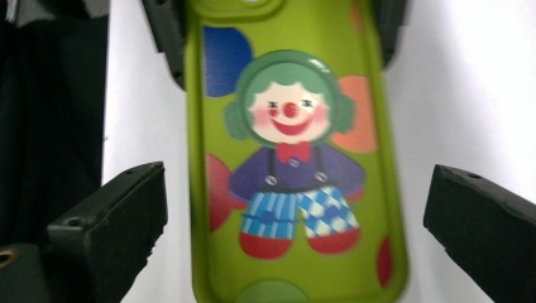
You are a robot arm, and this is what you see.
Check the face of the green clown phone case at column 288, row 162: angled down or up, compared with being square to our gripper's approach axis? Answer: Up
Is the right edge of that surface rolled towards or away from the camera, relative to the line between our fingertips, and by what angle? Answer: 0°
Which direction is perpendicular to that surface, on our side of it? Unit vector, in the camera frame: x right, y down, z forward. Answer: x=0.01, y=-0.17, z=-0.98
